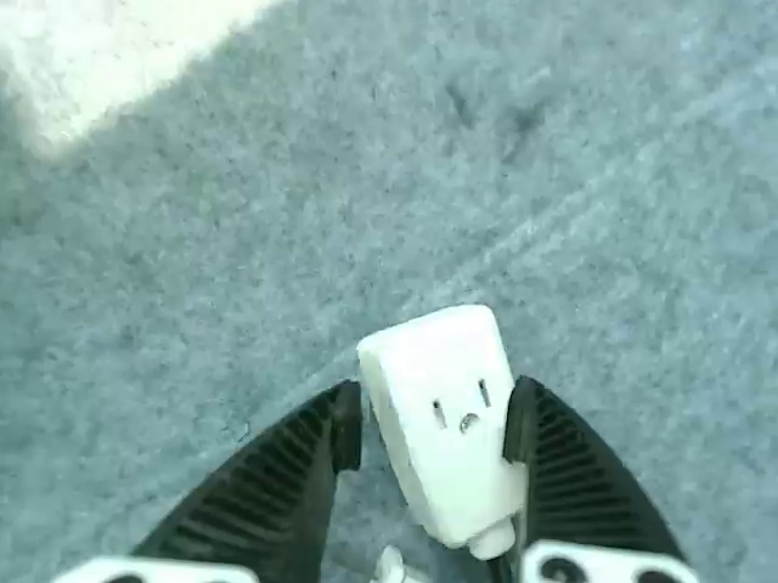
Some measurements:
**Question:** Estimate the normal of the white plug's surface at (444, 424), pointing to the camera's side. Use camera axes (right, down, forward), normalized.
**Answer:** (0.22, -0.03, -0.98)

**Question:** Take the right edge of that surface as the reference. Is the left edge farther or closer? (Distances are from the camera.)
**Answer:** closer

